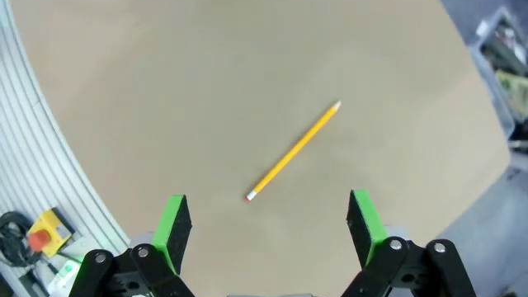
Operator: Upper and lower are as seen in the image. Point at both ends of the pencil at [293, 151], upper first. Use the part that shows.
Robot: [340, 101] and [245, 200]
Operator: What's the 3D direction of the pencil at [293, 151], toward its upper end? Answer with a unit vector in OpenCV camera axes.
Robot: x=0.69, y=-0.72, z=-0.09
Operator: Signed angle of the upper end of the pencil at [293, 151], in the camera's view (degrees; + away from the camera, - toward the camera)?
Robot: -2
